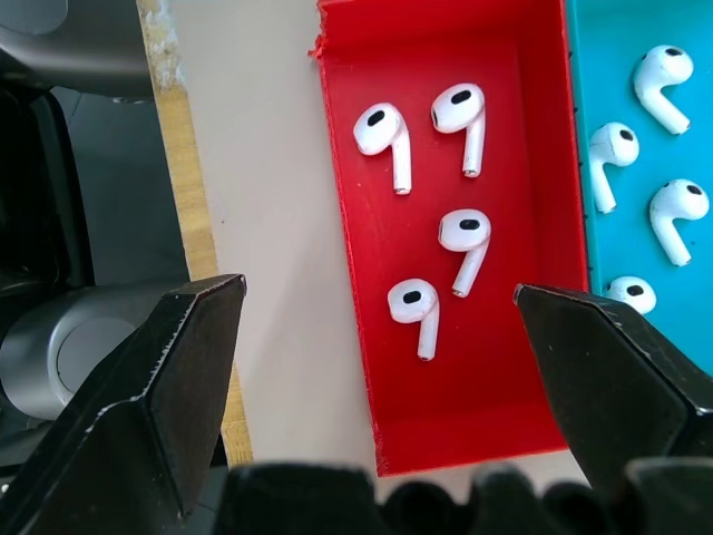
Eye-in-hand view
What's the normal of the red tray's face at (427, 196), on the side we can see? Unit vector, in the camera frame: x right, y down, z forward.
[0.02, 0.10, -0.99]
